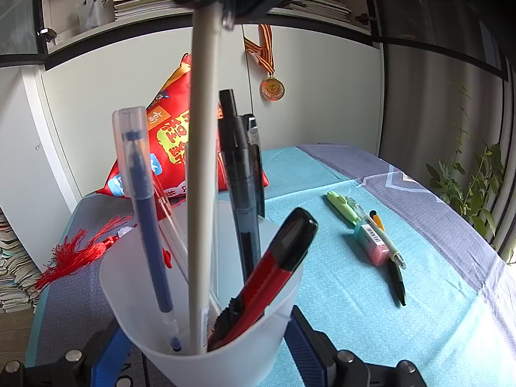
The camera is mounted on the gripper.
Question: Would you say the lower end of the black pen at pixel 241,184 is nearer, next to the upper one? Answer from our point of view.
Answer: No

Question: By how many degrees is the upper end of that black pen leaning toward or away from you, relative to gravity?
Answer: 9 degrees away from me

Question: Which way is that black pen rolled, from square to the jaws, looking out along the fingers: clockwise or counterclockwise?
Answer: Counterclockwise

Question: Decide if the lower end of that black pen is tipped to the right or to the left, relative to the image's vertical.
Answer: To the right

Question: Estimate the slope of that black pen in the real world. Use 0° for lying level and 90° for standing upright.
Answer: 80 degrees

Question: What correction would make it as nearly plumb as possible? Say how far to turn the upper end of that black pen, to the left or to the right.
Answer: Turn it 5 degrees to the right

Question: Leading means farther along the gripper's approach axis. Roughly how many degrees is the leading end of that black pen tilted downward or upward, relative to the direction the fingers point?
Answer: 73 degrees downward

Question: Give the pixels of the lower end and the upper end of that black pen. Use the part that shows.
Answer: 253,281 and 224,90

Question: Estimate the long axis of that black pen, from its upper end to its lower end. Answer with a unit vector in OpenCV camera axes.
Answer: (0.10, 0.93, 0.35)

